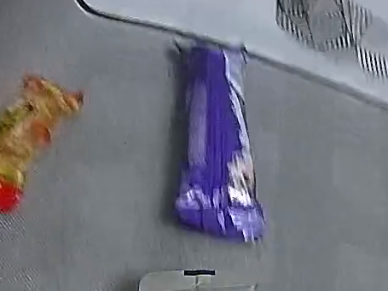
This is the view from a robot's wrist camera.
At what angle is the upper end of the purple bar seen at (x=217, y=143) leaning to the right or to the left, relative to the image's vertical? 1° left.
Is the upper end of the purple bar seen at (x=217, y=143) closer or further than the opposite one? Further.
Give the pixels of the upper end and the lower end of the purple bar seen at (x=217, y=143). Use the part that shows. (x=215, y=42) and (x=219, y=244)
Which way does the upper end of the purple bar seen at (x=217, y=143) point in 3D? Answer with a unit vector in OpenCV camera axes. [0.00, -0.80, 0.60]
